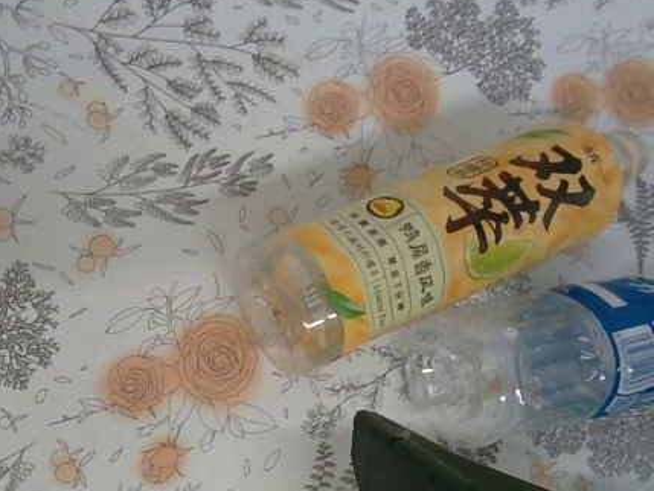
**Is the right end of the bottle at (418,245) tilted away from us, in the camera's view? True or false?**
true

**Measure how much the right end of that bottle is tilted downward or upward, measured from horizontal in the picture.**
upward by 25 degrees

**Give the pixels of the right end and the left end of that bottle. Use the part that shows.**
(642,141) and (247,324)

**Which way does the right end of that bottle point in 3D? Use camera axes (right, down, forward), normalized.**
[0.81, -0.36, 0.46]

